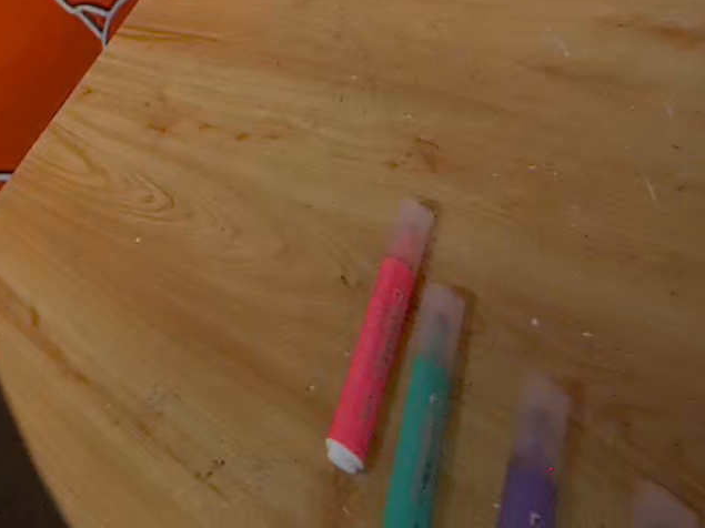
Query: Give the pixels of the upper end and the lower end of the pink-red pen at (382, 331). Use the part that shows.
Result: (418, 202) and (342, 470)
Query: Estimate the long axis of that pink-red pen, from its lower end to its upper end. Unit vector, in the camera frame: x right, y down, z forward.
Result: (0.35, -0.82, 0.46)
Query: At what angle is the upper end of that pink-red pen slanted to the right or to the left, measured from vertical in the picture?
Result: 16° to the right.
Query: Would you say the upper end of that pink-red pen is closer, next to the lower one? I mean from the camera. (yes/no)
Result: No.
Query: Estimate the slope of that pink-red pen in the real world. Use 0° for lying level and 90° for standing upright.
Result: 2°.
